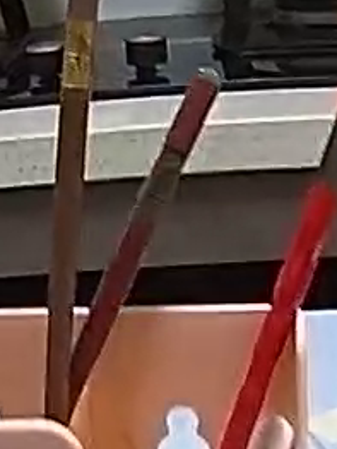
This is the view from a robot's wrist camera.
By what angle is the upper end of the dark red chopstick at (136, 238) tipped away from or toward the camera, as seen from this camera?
Toward by 5 degrees.
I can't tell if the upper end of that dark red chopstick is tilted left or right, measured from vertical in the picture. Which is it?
Right.
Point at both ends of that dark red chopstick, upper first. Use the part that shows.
(210, 70) and (63, 408)
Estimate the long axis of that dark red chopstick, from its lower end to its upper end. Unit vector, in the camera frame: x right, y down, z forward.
(0.40, -0.91, -0.06)
